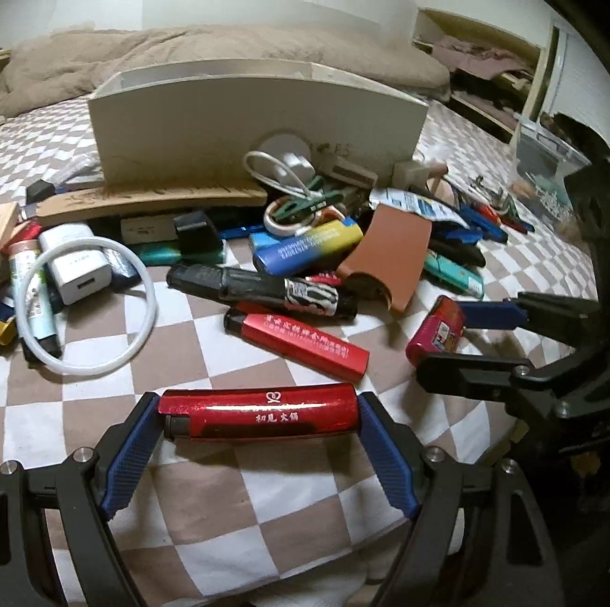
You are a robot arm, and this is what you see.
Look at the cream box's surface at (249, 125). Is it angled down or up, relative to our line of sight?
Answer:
Down.
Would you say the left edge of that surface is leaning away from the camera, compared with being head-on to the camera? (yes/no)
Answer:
No.
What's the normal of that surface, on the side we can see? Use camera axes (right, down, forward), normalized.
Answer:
(0.41, 0.76, -0.51)
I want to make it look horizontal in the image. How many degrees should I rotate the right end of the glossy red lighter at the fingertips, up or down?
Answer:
Turn it down by 3°.
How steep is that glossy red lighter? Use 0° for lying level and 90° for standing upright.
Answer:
7°.
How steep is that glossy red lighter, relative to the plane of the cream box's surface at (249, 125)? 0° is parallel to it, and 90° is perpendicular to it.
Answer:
16°.
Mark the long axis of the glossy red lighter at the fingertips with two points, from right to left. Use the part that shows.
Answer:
(358, 404) and (158, 416)
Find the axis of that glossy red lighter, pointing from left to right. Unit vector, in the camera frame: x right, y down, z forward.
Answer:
(0.98, -0.05, 0.18)
